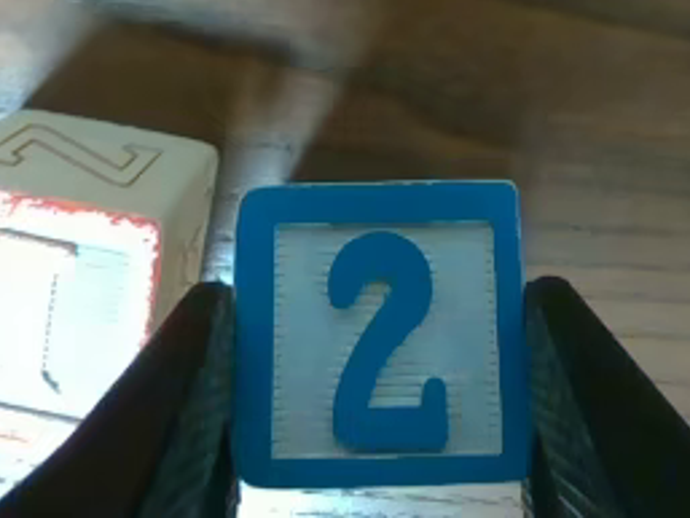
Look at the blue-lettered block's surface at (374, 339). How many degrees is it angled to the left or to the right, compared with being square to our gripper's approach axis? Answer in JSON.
{"direction": "none", "degrees": 0}
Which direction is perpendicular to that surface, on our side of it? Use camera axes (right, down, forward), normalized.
x=-0.03, y=-0.02, z=-1.00
